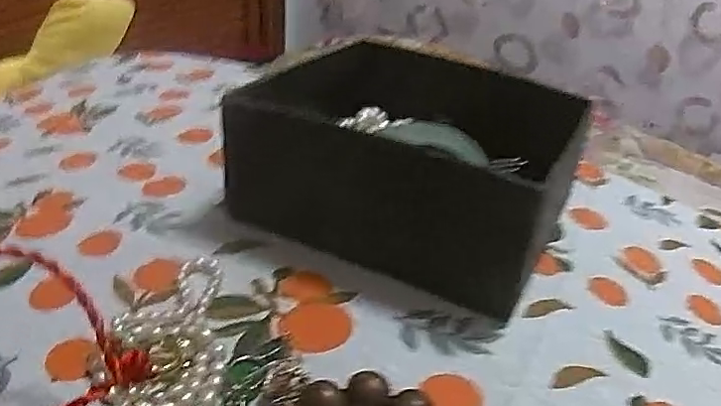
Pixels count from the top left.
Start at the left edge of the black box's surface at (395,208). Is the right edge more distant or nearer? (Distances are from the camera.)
Nearer.

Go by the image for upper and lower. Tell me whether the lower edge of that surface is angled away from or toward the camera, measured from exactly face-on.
Away.

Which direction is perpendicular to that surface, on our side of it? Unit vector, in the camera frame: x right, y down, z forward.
(-0.46, 0.41, -0.79)

